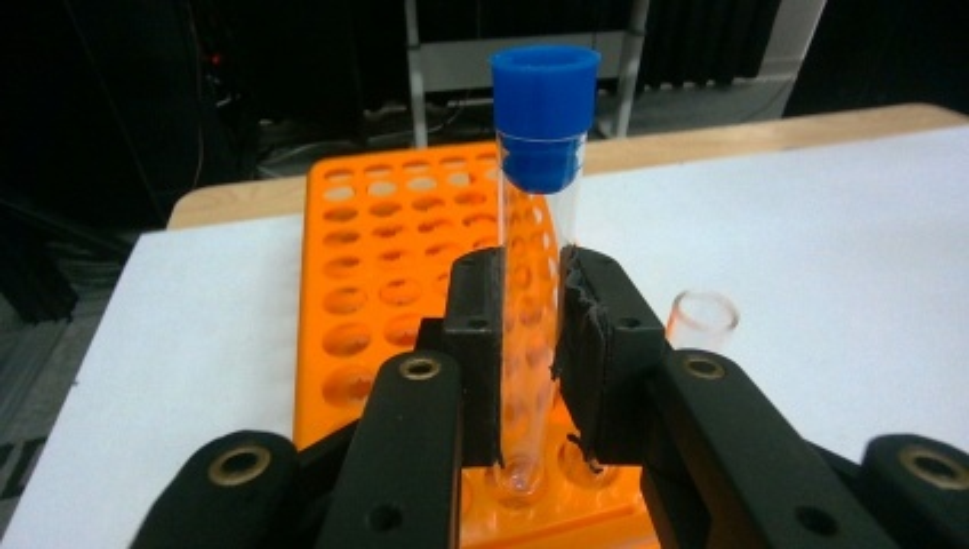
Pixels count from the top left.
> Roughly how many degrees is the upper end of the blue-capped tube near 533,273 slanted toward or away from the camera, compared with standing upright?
Away from the camera by 8 degrees
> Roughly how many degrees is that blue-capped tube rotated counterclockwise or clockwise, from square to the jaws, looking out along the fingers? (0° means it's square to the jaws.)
0 degrees
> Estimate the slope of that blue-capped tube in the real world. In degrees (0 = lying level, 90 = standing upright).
82 degrees
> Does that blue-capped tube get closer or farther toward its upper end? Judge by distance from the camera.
Closer
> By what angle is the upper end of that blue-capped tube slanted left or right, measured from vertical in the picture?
Right by 4 degrees
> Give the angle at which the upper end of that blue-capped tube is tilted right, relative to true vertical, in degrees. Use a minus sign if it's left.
-1
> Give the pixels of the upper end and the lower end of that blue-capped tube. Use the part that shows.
548,46 and 517,498
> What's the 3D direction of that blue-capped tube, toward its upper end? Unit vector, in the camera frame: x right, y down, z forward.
(0.01, -0.85, -0.52)
